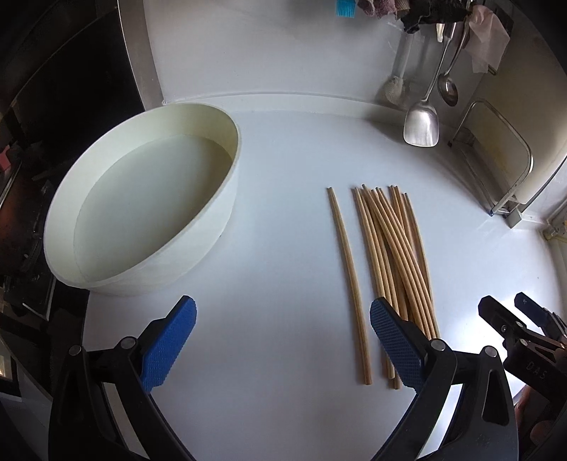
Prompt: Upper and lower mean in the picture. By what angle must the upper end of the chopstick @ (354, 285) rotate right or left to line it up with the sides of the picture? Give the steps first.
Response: Ends: upper (330, 187); lower (368, 384)
Result: Turn it 11° right

